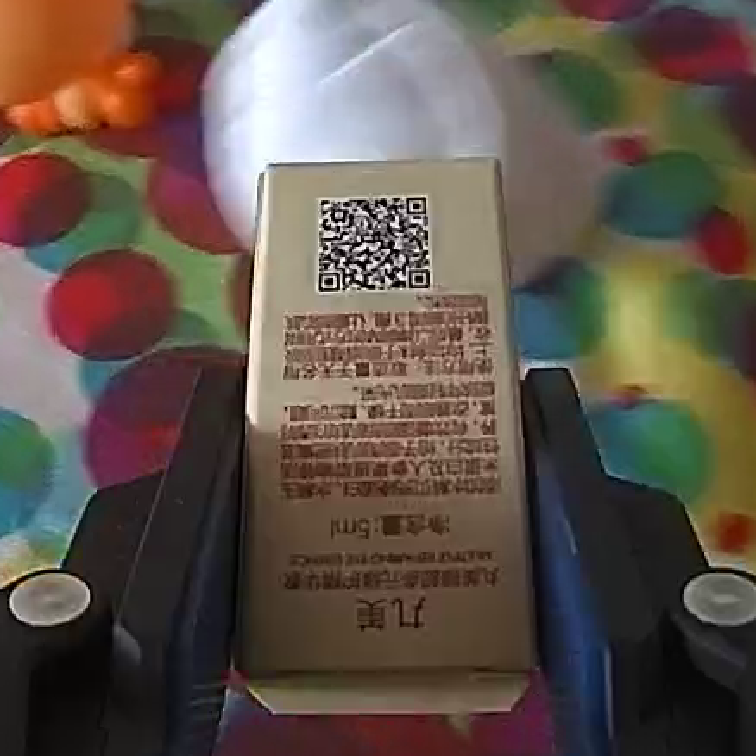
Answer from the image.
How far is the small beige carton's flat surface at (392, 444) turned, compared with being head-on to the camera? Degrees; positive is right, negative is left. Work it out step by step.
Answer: Normal (right, down, forward): x=-0.06, y=-0.39, z=-0.92
Result: -3
